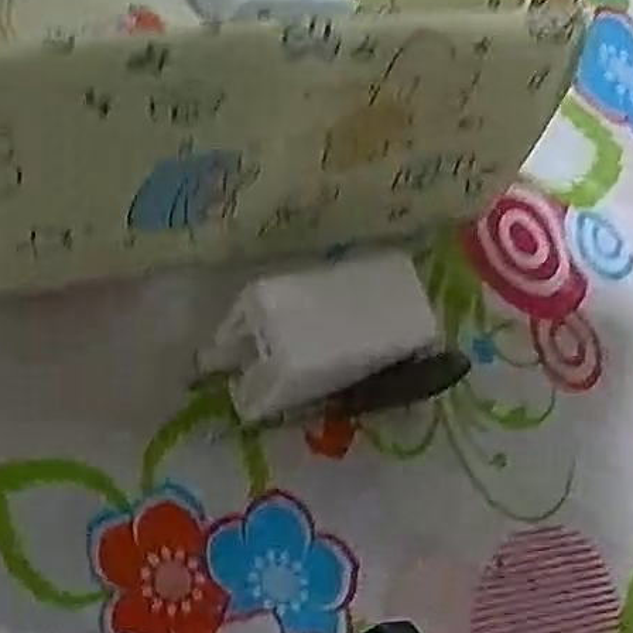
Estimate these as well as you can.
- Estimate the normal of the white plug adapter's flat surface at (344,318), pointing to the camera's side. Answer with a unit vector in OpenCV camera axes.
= (0.36, -0.42, -0.83)
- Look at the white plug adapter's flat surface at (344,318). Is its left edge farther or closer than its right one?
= Closer.
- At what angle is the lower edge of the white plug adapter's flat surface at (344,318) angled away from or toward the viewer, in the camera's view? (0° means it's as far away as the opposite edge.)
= 27° toward the viewer.
